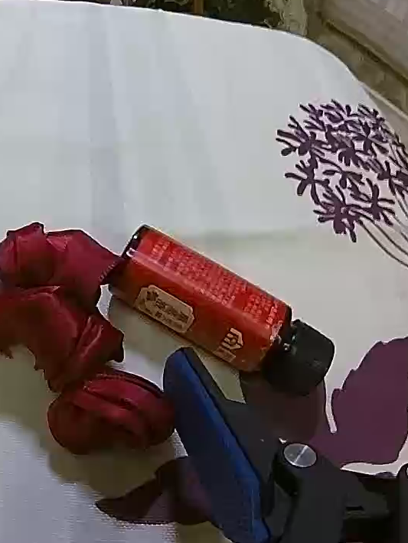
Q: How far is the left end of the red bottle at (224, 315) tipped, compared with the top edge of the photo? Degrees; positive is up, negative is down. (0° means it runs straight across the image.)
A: 31
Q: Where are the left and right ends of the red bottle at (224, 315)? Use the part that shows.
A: (121, 254) and (324, 376)
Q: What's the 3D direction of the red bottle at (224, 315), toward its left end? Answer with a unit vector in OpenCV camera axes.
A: x=-0.87, y=-0.50, z=-0.04
